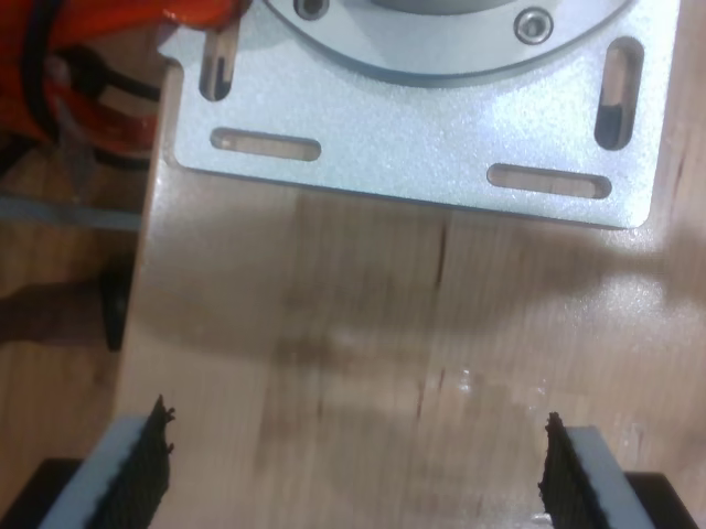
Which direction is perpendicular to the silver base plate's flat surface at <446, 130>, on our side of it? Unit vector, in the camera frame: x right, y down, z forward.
[-0.11, 0.02, -0.99]
